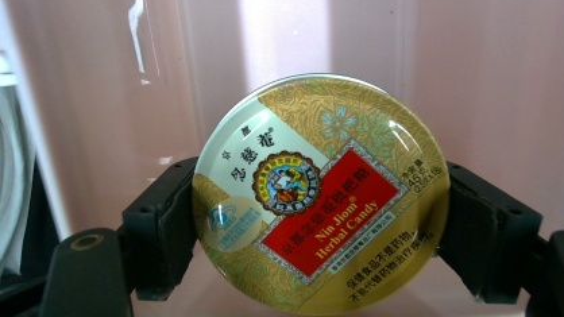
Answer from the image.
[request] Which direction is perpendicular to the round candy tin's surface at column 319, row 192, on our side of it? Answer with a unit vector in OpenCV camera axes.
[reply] (-0.02, 0.25, -0.97)
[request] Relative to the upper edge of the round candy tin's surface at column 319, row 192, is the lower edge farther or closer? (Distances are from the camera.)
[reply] Farther.
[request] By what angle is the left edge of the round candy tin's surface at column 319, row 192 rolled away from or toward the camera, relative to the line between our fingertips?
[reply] 1° away from the camera.
